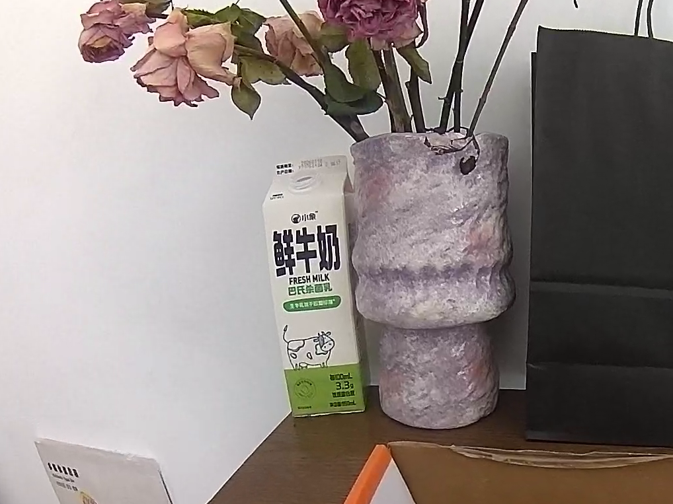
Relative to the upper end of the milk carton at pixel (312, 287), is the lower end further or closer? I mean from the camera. further
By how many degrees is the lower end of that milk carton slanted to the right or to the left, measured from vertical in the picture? 5 degrees right
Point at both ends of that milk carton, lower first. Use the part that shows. (329, 416) and (304, 159)
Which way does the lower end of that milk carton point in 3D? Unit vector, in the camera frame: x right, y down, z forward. [0.09, 0.99, 0.10]
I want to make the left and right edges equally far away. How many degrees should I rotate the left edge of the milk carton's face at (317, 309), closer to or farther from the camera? turn it 12 degrees closer to the camera
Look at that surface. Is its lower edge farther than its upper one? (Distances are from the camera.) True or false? true
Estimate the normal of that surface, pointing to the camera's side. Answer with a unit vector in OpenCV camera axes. [-0.16, 0.12, -0.98]
